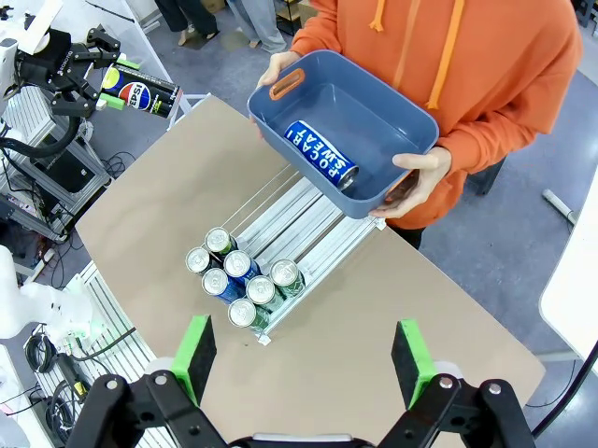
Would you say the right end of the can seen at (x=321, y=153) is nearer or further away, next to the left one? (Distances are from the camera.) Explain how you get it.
Ends: right (x=352, y=182); left (x=290, y=125)
Axis, left to right (right, down, forward): (0.64, 0.70, -0.32)
Result: Nearer
